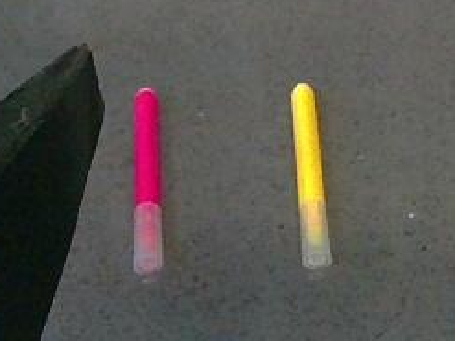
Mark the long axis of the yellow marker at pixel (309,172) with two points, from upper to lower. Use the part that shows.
(301,83) and (318,268)
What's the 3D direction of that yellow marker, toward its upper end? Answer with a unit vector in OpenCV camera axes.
[0.00, -0.78, 0.62]
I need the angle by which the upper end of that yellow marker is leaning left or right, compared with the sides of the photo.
left by 5°
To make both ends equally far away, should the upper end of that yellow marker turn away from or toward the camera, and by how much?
turn it toward the camera by 38°
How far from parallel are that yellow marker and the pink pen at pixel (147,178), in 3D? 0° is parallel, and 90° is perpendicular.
6°
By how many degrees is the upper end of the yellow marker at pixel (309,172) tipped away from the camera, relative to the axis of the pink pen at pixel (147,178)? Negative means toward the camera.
0
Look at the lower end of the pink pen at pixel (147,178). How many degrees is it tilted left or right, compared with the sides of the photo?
right by 1°
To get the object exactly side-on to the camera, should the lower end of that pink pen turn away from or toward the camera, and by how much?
turn it away from the camera by 40°
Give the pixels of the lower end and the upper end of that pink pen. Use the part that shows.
(148,273) and (147,89)
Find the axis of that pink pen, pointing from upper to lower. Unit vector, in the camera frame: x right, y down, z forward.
[0.11, 0.77, -0.63]
